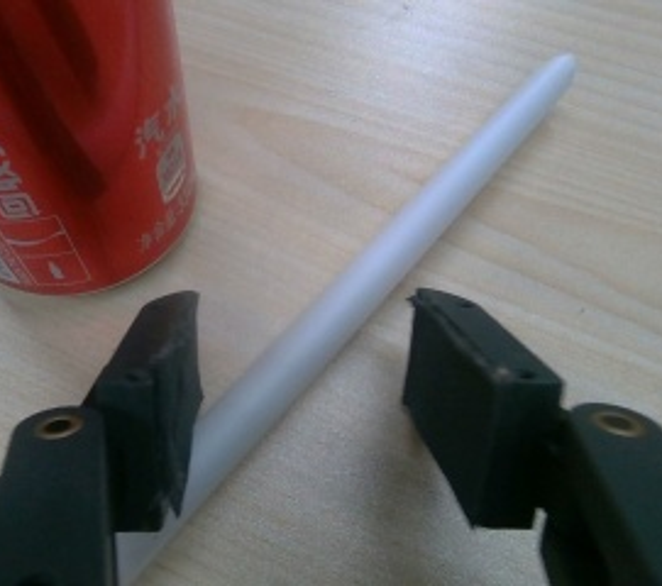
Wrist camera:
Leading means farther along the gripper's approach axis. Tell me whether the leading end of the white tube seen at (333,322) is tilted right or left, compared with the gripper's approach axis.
right
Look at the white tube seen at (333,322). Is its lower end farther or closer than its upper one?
closer
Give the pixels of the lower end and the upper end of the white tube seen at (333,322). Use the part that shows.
(111,572) and (570,54)
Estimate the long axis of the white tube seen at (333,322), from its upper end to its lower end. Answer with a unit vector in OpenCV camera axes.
[-0.61, 0.67, -0.42]
